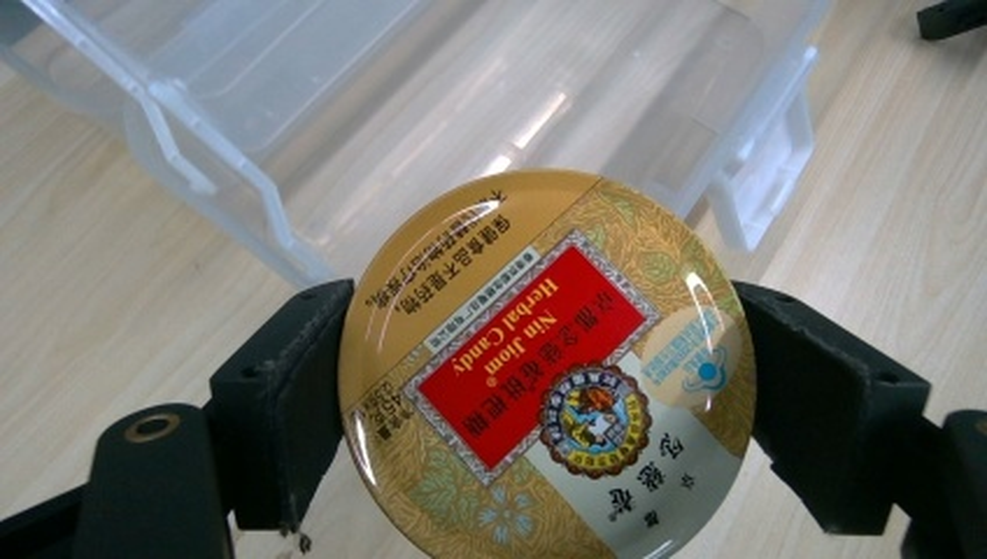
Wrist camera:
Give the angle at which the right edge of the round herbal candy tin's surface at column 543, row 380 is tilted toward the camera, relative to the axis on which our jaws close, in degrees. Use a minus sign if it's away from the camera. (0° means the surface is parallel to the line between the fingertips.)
-1
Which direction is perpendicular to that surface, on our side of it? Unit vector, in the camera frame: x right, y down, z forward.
[0.02, -0.15, -0.99]
